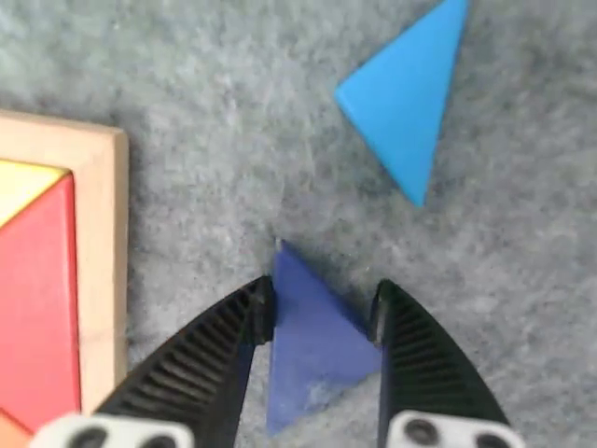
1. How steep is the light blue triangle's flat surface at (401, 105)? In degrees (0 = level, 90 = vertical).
4 degrees
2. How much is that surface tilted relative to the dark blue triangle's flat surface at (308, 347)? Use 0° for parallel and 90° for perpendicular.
4 degrees
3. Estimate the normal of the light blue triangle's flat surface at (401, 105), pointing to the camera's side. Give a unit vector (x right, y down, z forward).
x=-0.03, y=0.33, z=-0.94
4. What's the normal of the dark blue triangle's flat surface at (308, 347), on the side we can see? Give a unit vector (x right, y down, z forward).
x=-0.04, y=0.39, z=-0.92
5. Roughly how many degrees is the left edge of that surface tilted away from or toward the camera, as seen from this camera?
away from the camera by 1 degree
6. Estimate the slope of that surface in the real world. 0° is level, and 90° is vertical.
1 degree
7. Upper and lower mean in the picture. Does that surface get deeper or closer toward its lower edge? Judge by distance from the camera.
deeper
